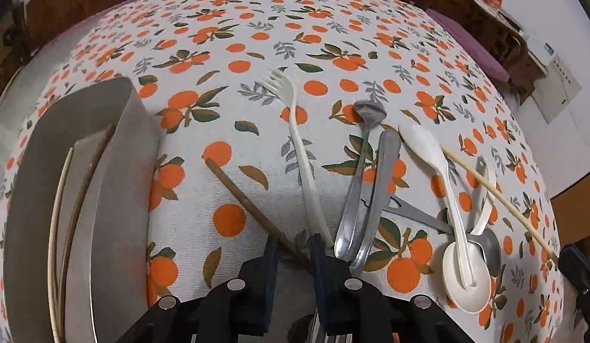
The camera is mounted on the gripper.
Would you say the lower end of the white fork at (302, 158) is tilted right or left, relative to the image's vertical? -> Right.
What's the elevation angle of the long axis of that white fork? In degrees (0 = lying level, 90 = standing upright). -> 0°.
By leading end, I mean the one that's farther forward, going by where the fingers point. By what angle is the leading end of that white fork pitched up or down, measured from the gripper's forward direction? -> 51° up.
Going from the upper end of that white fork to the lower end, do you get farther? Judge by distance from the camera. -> No.
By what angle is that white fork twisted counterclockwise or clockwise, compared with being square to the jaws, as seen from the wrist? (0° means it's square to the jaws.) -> 13° counterclockwise.
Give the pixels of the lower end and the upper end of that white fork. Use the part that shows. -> (322, 249) and (280, 68)
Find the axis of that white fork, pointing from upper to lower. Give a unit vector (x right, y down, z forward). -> [0.18, 0.88, -0.45]
